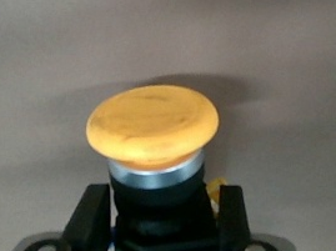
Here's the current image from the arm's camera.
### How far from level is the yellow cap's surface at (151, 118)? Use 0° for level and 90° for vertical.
83 degrees.

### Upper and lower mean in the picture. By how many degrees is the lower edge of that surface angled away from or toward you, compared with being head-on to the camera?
Toward by 55 degrees.

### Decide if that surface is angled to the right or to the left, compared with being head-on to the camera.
Left.

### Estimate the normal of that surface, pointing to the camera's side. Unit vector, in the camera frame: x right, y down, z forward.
x=-0.08, y=-0.80, z=-0.59

